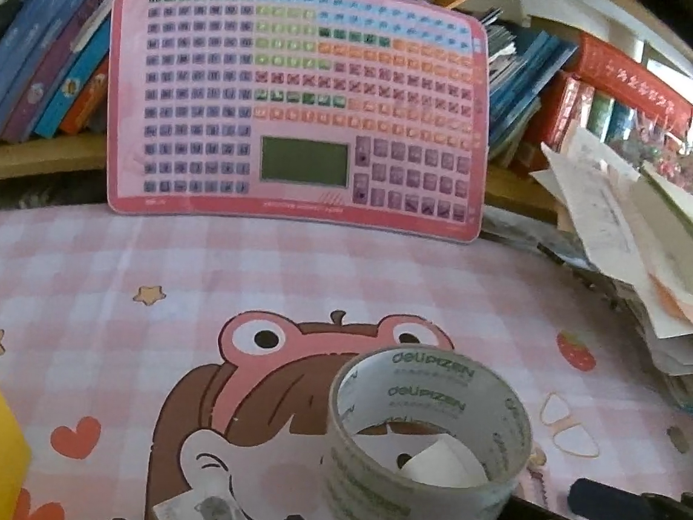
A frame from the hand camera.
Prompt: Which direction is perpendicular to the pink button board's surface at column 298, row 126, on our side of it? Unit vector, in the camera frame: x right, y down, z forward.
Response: (0.20, 0.15, -0.97)

